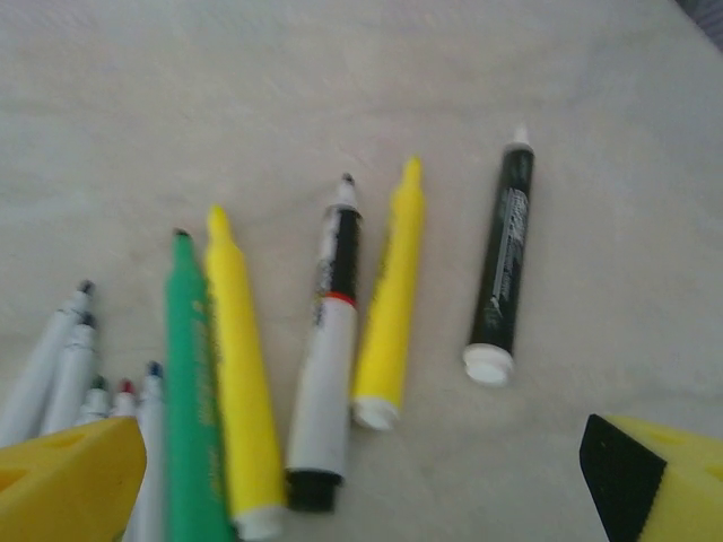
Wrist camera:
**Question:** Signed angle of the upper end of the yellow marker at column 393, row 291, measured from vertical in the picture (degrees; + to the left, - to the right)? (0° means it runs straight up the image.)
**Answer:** -9

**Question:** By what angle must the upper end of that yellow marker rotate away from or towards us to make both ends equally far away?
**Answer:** Turn it 38° towards us.

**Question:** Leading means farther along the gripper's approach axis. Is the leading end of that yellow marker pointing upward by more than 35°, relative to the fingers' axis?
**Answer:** No.

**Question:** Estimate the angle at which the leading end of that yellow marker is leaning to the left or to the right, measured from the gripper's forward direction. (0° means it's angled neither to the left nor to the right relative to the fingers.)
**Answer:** 12° right.

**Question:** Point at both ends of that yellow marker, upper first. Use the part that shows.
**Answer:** column 415, row 157 and column 371, row 428

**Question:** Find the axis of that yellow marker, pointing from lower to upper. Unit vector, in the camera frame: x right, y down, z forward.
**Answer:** [0.18, -0.79, 0.59]

